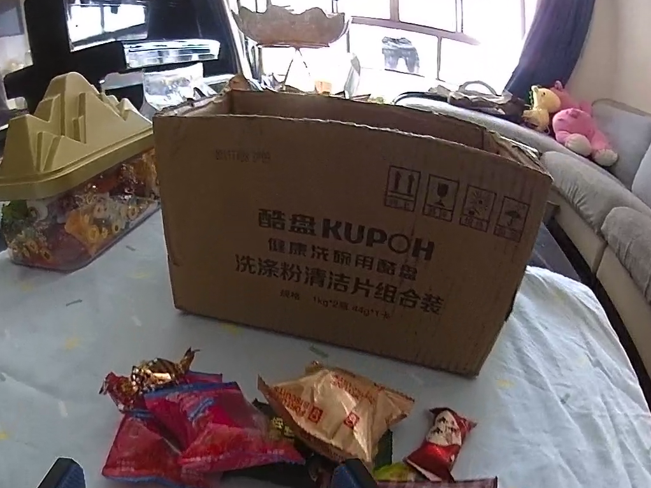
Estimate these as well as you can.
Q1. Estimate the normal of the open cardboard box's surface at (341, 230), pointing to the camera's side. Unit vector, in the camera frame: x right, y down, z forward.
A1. (-0.16, 0.45, -0.88)

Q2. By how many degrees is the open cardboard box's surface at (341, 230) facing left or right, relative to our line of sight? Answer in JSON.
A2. {"direction": "left", "degrees": 8}

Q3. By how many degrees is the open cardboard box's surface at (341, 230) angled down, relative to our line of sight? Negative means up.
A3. 25

